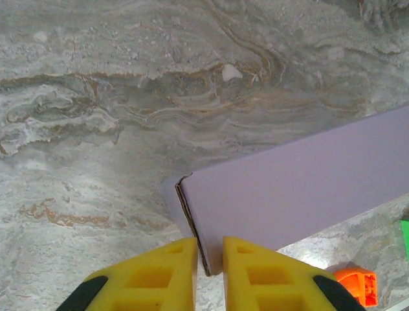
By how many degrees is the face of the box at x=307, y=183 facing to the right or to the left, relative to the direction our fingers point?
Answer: 14° right
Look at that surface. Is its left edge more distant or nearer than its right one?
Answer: nearer
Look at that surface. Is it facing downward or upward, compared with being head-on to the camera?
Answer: up
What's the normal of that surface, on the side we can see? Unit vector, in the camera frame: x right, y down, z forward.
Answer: (0.18, -0.22, -0.96)
